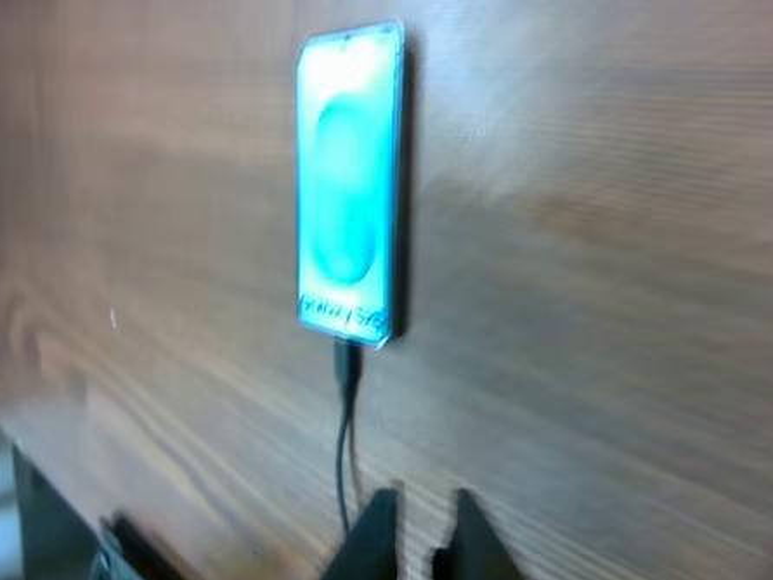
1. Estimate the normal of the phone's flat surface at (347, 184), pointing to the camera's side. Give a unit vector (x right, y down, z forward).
(-0.68, 0.10, -0.72)
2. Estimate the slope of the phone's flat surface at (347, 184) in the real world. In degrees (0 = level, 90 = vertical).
1°
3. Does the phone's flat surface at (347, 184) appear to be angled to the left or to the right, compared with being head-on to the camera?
To the left
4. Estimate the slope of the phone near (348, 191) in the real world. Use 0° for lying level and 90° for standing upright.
1°
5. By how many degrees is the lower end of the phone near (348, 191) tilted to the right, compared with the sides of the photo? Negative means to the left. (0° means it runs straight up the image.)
0
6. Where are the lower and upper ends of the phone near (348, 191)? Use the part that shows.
(347, 346) and (349, 19)
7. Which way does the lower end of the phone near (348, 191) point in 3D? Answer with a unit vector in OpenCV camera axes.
(-0.02, 0.99, 0.16)
